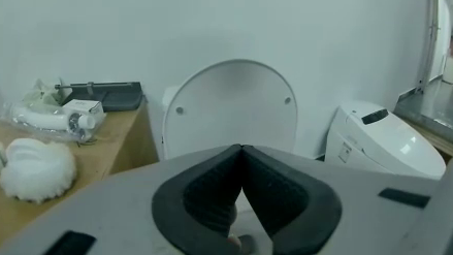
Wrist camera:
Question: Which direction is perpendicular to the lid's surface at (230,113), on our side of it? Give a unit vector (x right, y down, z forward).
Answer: [0.23, 0.49, -0.84]

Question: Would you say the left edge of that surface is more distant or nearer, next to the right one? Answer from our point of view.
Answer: Nearer

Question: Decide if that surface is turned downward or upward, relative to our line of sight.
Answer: Downward

